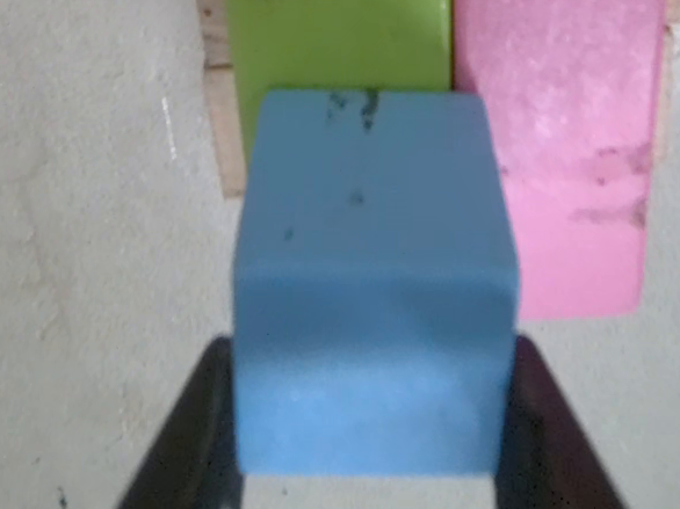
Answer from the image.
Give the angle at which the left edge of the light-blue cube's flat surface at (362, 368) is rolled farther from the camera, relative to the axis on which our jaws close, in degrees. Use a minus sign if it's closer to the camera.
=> 1
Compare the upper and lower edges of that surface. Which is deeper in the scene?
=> Lower
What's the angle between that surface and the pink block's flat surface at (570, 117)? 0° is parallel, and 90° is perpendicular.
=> 6 degrees
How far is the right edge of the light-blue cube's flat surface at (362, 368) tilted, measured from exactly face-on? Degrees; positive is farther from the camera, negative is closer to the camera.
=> -2
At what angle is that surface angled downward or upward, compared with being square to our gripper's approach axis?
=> 13 degrees up
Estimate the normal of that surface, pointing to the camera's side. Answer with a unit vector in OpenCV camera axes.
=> [-0.05, 0.63, -0.78]
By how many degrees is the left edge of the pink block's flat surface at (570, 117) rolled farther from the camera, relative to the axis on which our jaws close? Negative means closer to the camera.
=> -1
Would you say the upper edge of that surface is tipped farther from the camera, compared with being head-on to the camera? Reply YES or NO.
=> NO
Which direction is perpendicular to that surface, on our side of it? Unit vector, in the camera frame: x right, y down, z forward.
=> [0.00, 0.71, -0.71]
